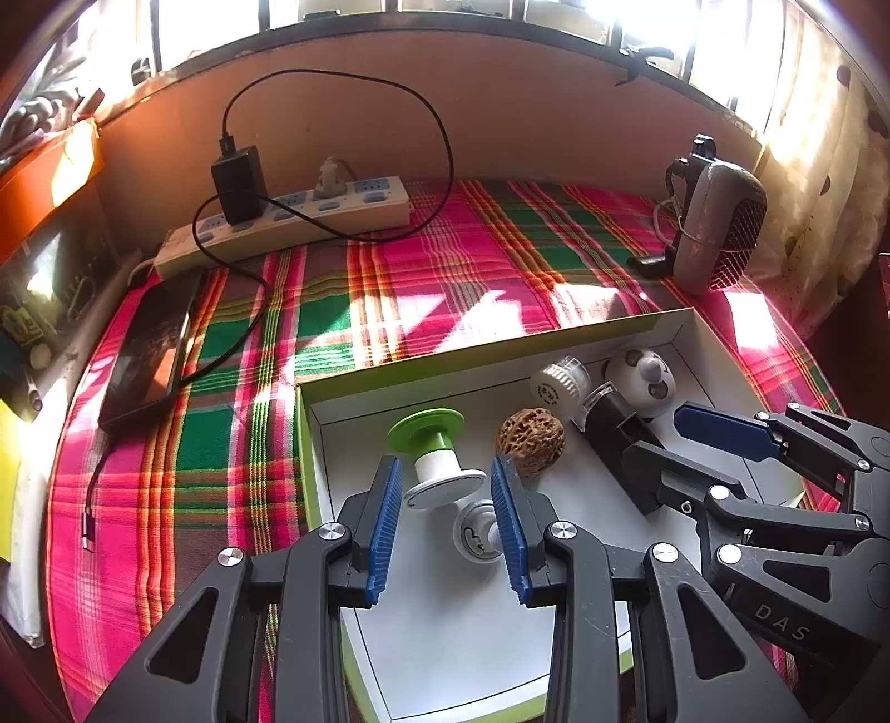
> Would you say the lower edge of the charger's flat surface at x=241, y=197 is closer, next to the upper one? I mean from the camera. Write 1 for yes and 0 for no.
0
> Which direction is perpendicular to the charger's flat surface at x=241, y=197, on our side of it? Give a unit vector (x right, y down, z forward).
x=0.36, y=0.73, z=-0.58
